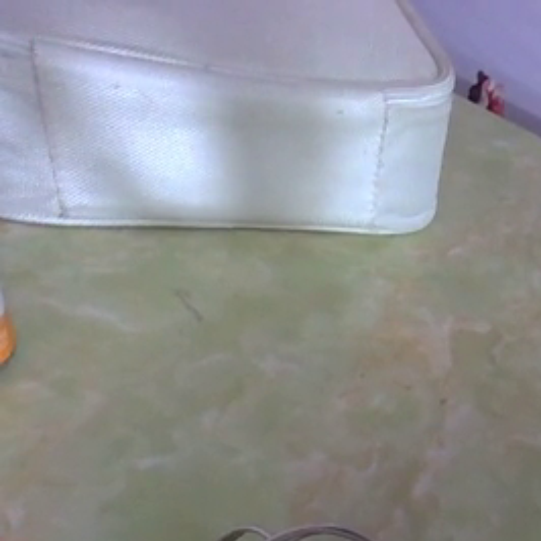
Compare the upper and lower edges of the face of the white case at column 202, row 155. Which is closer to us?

The upper edge

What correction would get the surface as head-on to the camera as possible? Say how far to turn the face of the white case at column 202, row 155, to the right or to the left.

Turn it to the left by 6°

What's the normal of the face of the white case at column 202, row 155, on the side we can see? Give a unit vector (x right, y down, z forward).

x=0.16, y=0.57, z=-0.81

